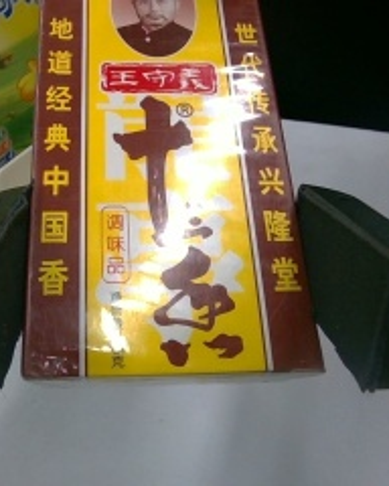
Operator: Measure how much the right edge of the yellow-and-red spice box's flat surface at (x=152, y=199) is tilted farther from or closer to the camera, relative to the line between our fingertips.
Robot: 4 degrees farther
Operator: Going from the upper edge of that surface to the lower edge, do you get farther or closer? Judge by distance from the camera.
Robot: closer
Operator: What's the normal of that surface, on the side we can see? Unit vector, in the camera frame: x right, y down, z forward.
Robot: x=0.19, y=-0.30, z=-0.93
